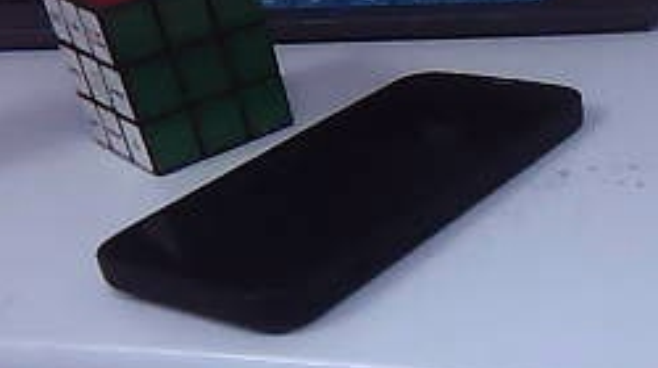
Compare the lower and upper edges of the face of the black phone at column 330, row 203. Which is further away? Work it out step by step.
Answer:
Normal (right, down, forward): (-0.22, -0.90, -0.38)
Result: upper
